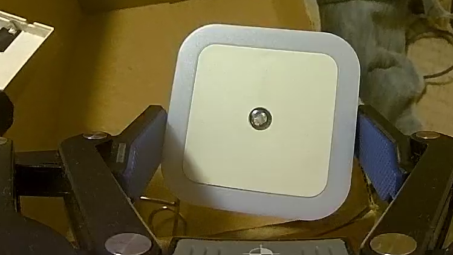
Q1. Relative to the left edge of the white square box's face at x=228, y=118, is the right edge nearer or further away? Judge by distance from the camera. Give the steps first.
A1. Normal (right, down, forward): x=-0.15, y=-0.14, z=-0.98
Result: Nearer.

